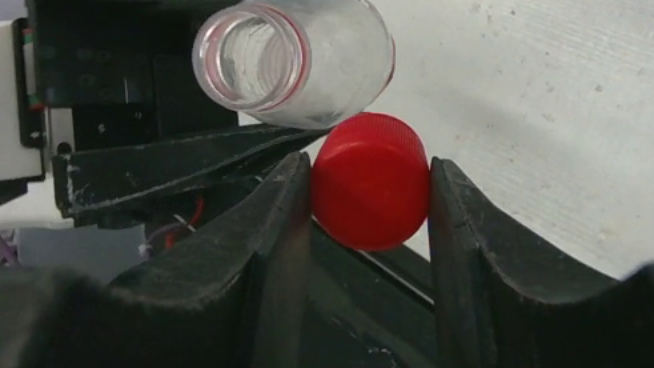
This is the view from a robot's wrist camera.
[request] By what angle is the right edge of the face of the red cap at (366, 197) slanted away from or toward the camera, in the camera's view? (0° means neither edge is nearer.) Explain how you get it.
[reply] Normal (right, down, forward): (-0.06, 0.34, -0.94)
Result: 0 deg
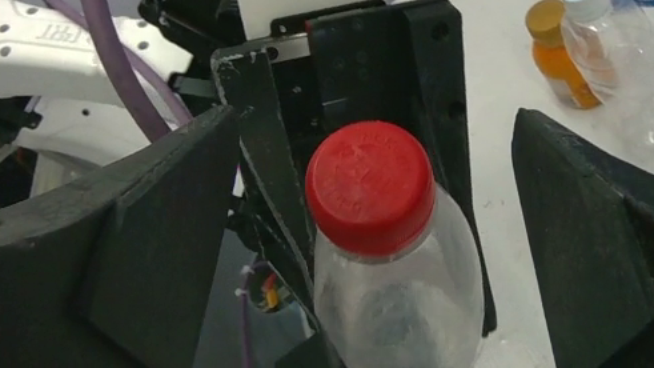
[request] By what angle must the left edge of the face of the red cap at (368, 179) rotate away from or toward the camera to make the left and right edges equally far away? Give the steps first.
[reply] Normal (right, down, forward): (-0.18, -0.30, -0.94)
Result: turn it toward the camera by 7 deg
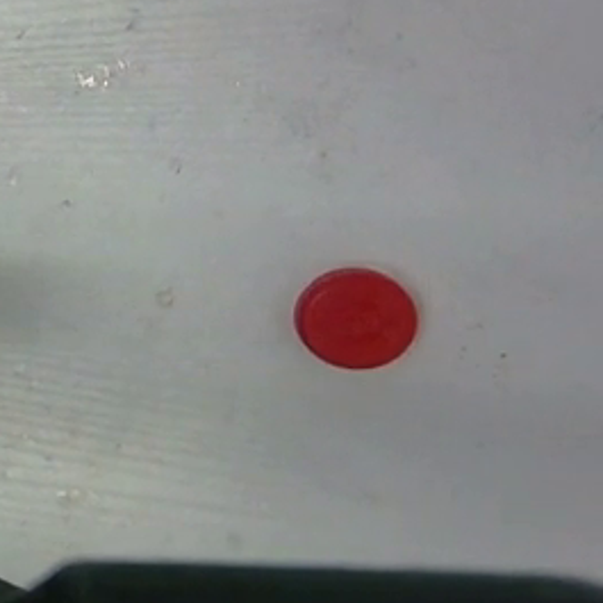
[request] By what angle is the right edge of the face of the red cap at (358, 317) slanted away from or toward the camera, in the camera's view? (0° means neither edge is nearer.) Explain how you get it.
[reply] Normal (right, down, forward): (-0.06, 0.13, -0.99)
Result: toward the camera by 1 deg
